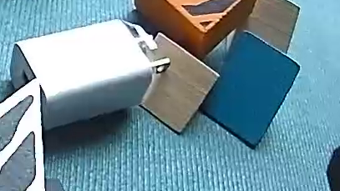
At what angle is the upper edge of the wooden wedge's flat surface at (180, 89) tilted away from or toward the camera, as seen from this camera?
Away by 7 degrees.
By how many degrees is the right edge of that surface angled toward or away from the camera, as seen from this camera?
0 degrees.
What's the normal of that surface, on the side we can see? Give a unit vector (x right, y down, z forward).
x=-0.02, y=-0.11, z=-0.99
